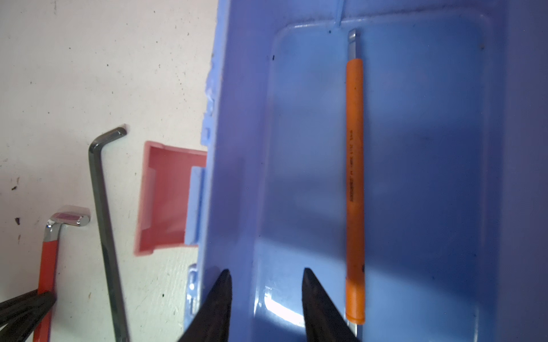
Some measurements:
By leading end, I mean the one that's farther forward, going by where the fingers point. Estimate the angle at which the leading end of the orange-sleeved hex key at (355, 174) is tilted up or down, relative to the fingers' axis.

up by 60°

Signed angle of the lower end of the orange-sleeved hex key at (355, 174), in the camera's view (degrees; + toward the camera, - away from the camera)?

4

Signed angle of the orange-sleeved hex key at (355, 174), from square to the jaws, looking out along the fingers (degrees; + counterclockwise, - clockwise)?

-2

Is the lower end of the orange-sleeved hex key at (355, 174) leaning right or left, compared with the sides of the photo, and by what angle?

0°

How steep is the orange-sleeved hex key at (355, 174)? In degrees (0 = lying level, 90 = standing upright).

0°

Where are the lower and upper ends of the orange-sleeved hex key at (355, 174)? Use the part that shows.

(355, 324) and (355, 29)

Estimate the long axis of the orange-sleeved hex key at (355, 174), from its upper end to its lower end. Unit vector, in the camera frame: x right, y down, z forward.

x=-0.02, y=1.00, z=-0.06

